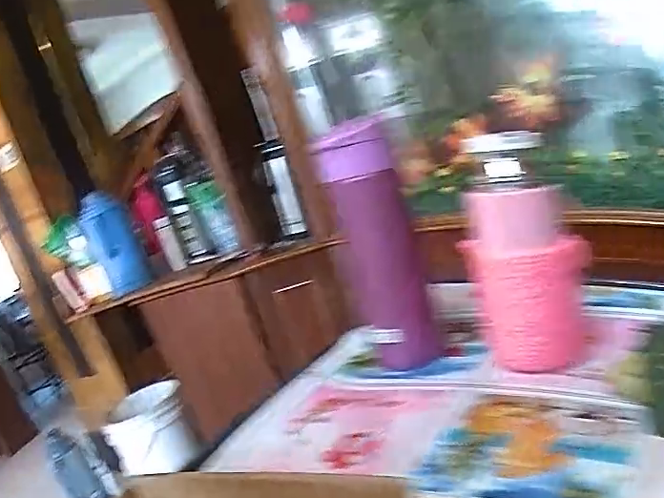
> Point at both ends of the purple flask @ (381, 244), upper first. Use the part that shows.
(344, 122) and (415, 368)
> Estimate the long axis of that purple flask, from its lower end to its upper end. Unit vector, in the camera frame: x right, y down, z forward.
x=-0.28, y=-0.95, z=-0.15
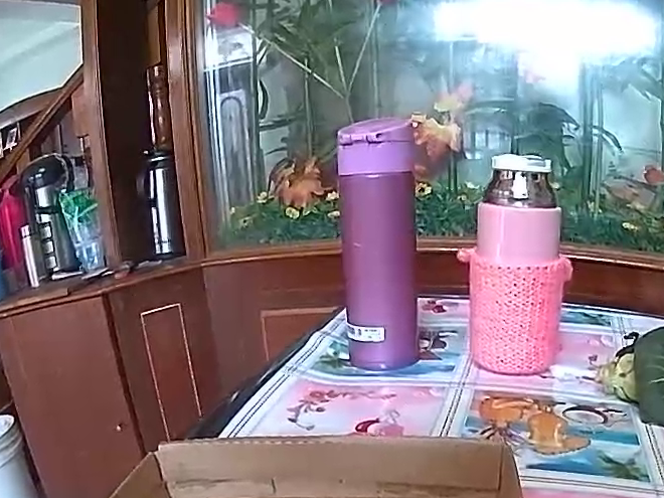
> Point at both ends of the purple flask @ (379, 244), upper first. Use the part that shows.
(374, 119) and (385, 371)
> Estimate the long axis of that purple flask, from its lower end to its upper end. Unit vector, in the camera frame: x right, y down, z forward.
x=-0.08, y=-0.99, z=-0.13
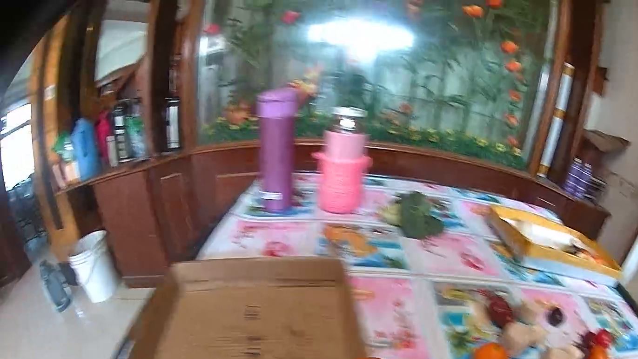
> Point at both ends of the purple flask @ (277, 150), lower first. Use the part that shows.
(277, 212) and (279, 88)
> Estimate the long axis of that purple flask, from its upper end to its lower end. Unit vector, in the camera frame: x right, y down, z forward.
x=-0.03, y=0.96, z=0.29
